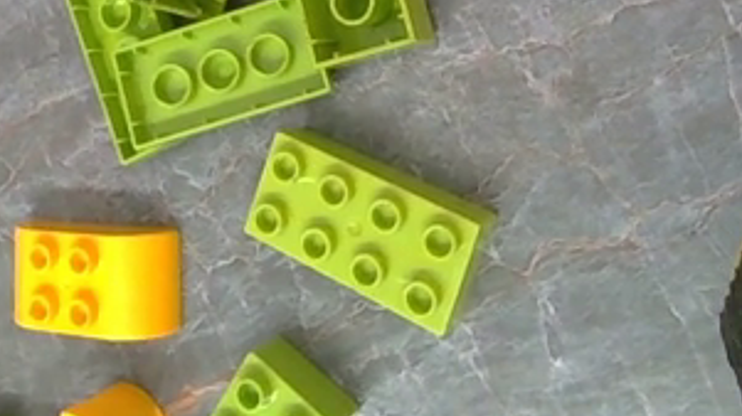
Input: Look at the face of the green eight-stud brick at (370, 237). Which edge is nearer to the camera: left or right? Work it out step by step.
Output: Normal (right, down, forward): (-0.36, 0.13, -0.92)
Result: right
